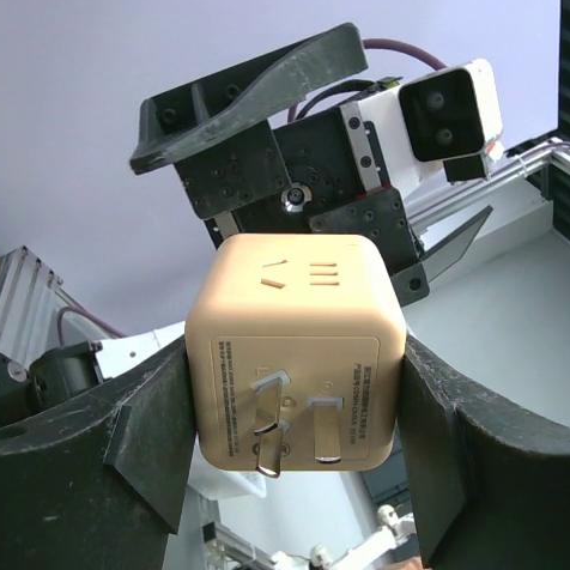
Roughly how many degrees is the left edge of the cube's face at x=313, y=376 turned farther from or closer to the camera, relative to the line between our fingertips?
Closer by 2 degrees
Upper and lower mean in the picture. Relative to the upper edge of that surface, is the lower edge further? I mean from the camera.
Yes
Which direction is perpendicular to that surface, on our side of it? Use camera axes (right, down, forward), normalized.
(-0.02, 0.38, -0.93)
